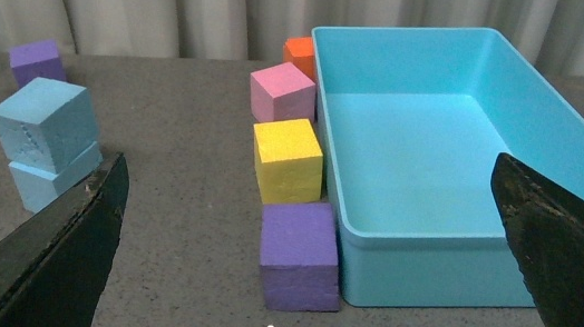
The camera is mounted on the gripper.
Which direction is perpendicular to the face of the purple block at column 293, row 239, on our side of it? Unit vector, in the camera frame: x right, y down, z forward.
[-0.03, -0.74, -0.67]
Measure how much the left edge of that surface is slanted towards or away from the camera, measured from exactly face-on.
away by 2 deg
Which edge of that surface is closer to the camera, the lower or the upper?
lower
